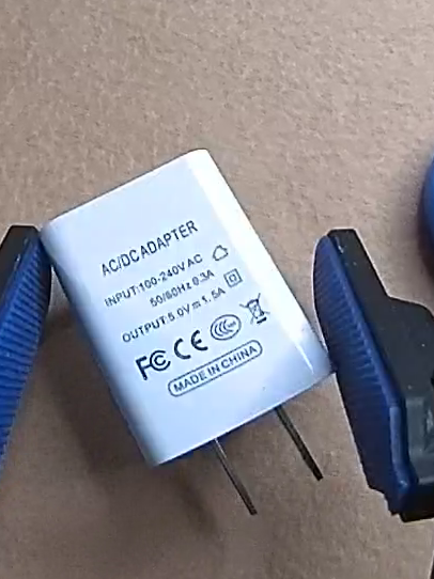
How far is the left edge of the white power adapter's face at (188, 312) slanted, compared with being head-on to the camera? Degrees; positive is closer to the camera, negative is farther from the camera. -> -3
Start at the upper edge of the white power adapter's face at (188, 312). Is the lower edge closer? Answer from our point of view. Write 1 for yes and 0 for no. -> 1
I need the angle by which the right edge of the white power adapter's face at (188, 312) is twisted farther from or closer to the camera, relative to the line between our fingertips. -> closer to the camera by 4 degrees
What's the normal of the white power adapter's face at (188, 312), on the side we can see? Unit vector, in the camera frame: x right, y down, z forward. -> (-0.01, -0.21, -0.98)
